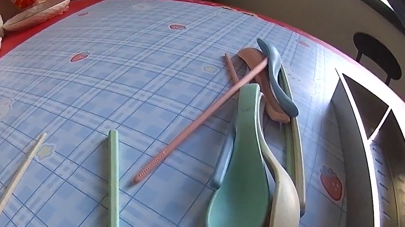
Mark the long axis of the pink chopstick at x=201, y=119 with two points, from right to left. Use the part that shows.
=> x=268, y=59 and x=133, y=181
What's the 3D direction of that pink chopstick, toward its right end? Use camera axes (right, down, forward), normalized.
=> [0.61, -0.56, 0.57]
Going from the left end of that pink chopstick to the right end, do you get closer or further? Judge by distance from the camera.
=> Further
